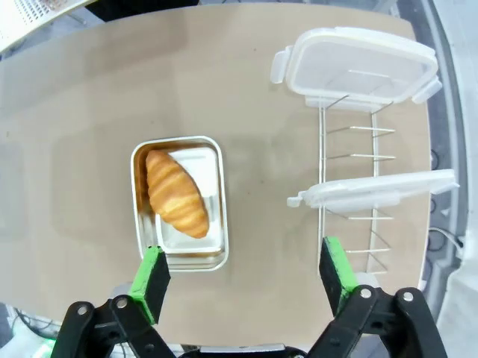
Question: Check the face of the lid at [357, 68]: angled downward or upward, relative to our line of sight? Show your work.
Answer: Normal (right, down, forward): x=-0.02, y=0.99, z=-0.12
Result: Down

